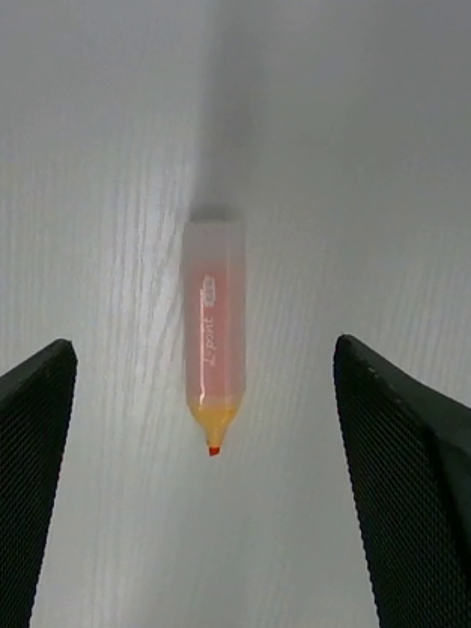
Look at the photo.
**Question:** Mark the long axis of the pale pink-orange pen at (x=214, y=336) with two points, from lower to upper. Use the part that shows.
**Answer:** (x=215, y=455) and (x=213, y=220)

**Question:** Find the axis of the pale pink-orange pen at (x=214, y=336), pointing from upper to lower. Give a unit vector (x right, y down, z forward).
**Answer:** [0.00, 0.98, 0.20]

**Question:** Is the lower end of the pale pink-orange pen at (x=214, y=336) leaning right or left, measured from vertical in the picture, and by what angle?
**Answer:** 0 degrees

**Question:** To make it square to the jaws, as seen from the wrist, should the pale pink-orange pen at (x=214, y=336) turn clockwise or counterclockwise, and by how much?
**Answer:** 0 degrees

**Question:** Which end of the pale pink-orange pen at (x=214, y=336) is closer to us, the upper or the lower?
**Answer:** upper

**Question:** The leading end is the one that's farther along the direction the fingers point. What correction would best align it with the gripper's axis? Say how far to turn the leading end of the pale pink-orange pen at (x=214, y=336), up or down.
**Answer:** turn it 47 degrees down

